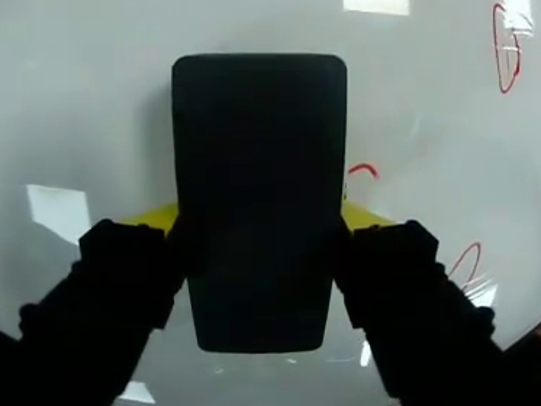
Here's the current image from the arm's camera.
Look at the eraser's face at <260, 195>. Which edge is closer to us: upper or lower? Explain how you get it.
Normal (right, down, forward): x=0.06, y=0.40, z=-0.91
Result: The upper edge.
